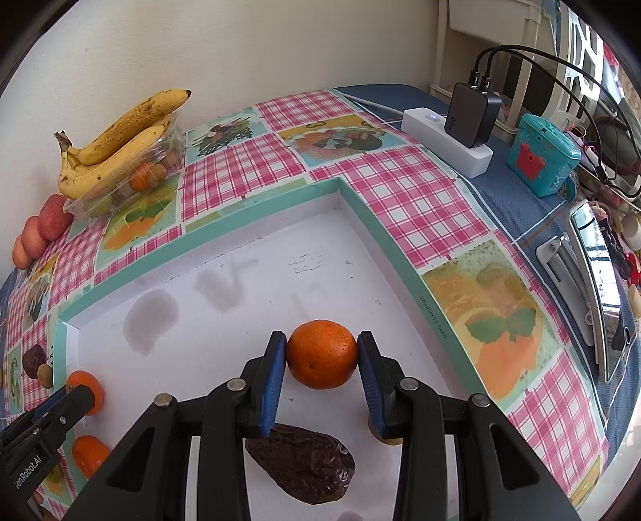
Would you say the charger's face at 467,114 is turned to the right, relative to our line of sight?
no
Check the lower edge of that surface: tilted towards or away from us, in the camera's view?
away
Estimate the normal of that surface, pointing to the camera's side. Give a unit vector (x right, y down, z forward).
(-0.80, 0.53, -0.27)
